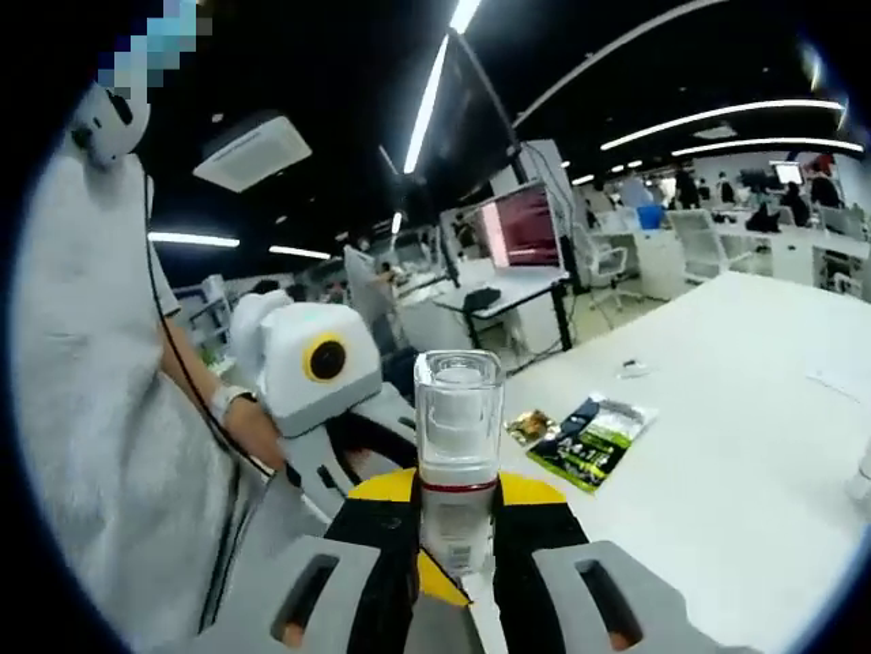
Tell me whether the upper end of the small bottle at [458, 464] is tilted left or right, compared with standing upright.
Right.

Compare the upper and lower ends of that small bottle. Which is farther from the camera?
The lower end.

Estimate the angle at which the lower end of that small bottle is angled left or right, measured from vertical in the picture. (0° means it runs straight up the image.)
Left by 3°.

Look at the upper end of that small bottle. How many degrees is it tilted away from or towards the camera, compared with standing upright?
Away from the camera by 5°.

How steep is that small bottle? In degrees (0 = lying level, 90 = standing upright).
68°.

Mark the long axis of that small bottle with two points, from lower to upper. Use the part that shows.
[452, 576] and [464, 350]

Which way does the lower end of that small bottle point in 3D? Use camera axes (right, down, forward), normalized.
(-0.03, 1.00, 0.09)

